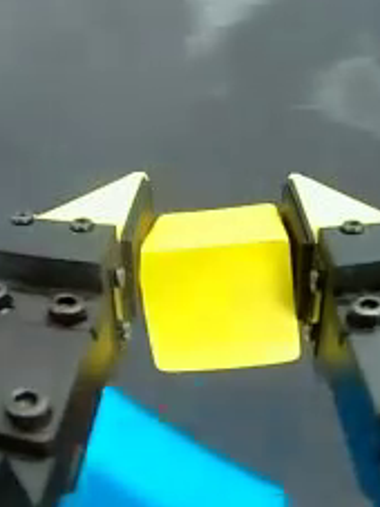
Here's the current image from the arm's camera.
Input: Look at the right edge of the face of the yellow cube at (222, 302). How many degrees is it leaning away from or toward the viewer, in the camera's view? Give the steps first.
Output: Normal (right, down, forward): (-0.09, 0.38, -0.92)
Result: toward by 2°
